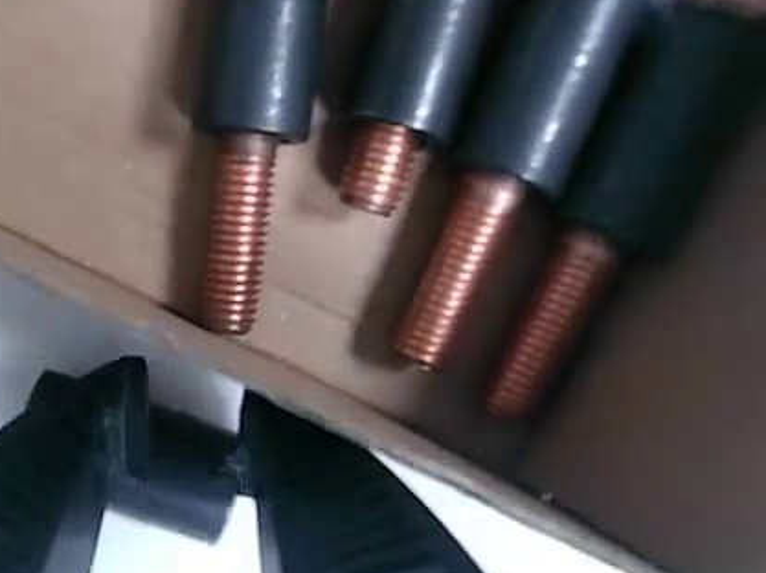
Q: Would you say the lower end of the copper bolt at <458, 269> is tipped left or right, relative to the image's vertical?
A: left
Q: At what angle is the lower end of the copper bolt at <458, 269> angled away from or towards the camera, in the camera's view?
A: 5 deg away from the camera
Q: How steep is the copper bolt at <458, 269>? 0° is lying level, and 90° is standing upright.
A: 10 deg
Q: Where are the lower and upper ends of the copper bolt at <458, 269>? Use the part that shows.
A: <412, 361> and <505, 174>
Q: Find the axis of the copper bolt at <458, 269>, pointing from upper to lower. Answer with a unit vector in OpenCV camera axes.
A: [-0.41, 0.90, 0.14]
